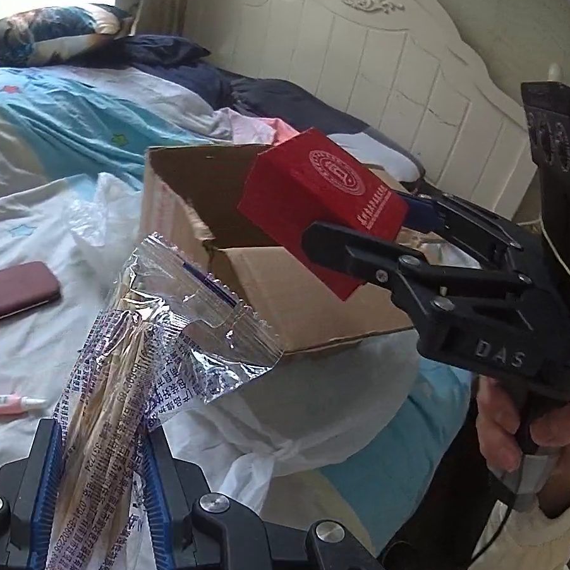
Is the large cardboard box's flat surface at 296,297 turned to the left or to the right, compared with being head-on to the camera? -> To the right.
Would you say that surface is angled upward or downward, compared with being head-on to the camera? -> Upward.
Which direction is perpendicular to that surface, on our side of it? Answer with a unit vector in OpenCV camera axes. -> x=0.38, y=-0.65, z=-0.66
